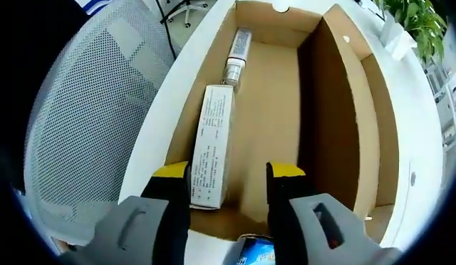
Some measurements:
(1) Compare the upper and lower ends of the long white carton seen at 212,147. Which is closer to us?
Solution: lower
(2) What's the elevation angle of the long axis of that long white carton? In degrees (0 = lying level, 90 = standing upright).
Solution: 2°
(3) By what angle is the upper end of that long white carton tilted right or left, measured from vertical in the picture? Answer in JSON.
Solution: {"direction": "right", "degrees": 7}
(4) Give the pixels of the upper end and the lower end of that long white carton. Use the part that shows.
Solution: 220,84 and 206,209
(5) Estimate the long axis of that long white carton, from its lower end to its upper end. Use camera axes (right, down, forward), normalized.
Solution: (0.08, -0.96, 0.27)
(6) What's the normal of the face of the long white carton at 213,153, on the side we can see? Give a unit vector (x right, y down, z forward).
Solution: (-0.03, -0.27, -0.96)
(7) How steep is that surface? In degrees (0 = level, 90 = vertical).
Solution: 3°
